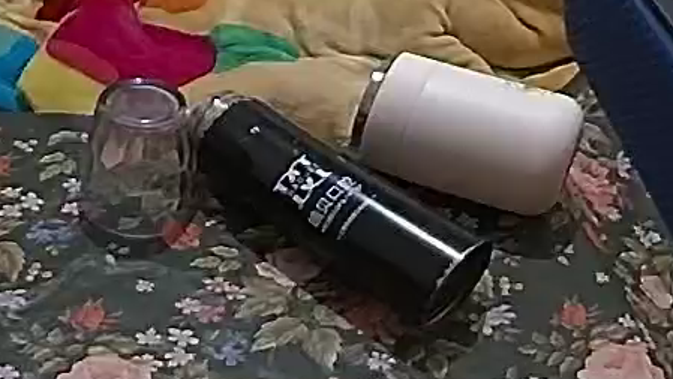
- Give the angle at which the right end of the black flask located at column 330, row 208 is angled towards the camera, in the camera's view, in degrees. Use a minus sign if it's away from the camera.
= 26
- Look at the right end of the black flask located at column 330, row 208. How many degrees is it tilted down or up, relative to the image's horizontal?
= 33° down
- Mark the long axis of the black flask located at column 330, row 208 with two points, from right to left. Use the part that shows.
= column 469, row 295 and column 194, row 113
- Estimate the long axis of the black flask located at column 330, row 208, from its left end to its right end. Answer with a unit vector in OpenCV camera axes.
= [0.74, 0.52, -0.43]
